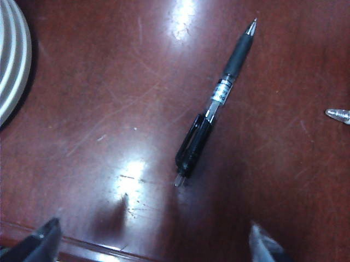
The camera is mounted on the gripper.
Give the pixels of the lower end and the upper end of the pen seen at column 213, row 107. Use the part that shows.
column 173, row 185 and column 257, row 18
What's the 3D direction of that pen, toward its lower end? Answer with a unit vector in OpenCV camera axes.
[-0.46, 0.88, -0.14]
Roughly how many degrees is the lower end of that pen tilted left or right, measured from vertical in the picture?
27° left
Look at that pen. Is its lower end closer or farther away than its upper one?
Closer
